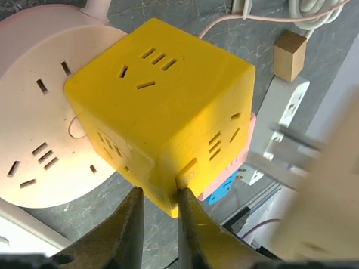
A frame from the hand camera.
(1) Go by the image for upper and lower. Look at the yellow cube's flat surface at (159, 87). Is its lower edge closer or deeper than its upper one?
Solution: Closer.
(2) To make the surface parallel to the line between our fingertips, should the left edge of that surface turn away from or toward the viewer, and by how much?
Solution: Turn it 8° toward the viewer.
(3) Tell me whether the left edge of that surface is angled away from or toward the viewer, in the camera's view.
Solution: Away.
